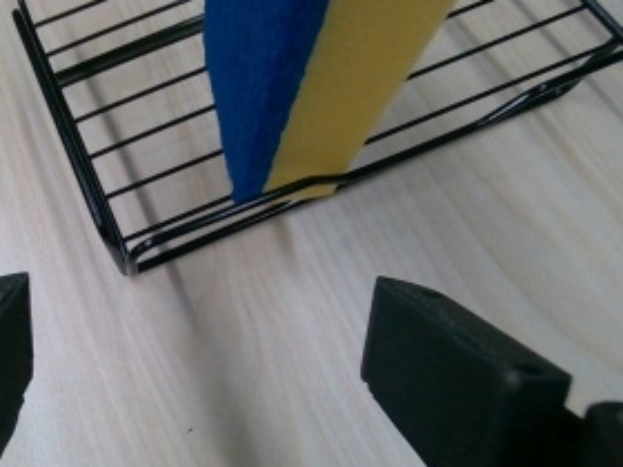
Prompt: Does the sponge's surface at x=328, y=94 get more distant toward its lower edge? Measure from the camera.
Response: Yes.

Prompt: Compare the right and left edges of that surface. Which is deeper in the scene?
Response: Right.

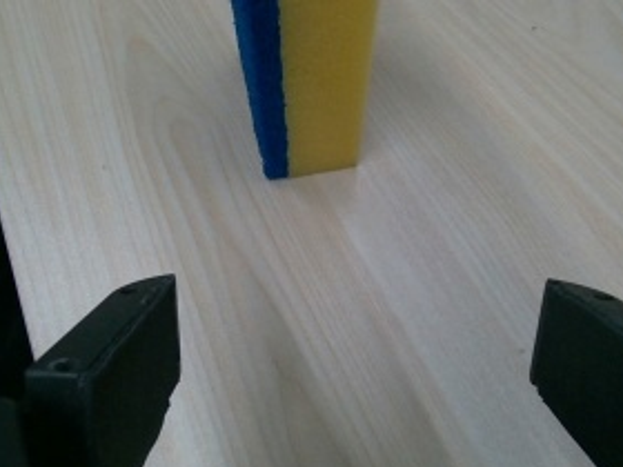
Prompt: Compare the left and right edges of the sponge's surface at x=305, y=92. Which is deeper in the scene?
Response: Right.

